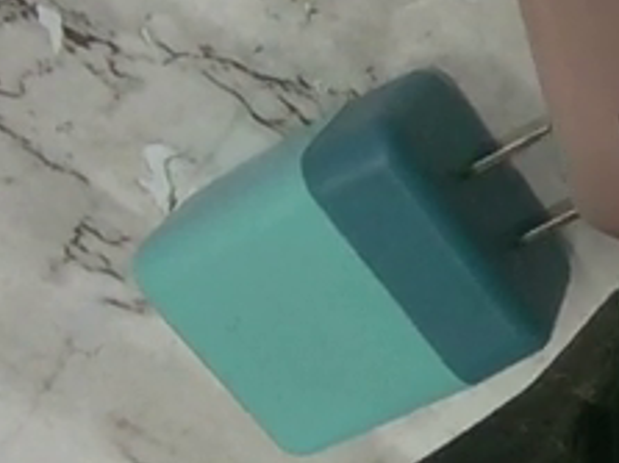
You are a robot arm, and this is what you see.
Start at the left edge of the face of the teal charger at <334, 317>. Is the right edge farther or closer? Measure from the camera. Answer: closer
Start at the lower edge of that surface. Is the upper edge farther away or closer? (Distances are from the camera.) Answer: closer
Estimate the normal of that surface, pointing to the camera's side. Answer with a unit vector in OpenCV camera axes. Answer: x=-0.35, y=0.48, z=-0.80
